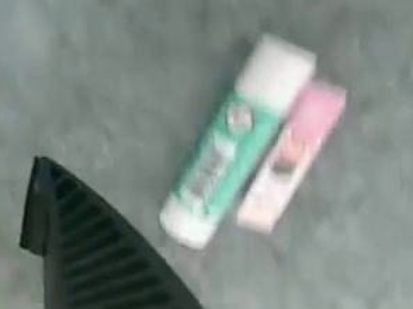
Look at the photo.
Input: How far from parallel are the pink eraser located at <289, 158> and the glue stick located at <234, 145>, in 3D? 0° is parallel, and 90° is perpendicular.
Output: 4°
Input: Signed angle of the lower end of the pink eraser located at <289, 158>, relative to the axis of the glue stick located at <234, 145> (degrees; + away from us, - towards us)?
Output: 4
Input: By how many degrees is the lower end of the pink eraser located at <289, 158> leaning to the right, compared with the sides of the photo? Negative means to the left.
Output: -29
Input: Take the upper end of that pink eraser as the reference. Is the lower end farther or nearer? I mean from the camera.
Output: farther
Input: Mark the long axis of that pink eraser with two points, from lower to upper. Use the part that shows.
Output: <249, 230> and <331, 84>
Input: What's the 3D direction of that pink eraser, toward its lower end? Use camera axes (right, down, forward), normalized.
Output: [-0.44, 0.87, 0.24]
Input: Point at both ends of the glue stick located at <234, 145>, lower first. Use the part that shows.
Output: <177, 240> and <293, 46>
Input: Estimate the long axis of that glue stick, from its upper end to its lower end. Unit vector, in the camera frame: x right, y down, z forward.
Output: [-0.48, 0.86, 0.18]
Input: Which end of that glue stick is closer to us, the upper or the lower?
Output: upper
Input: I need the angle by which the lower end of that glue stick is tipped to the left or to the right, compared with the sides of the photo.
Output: left by 31°
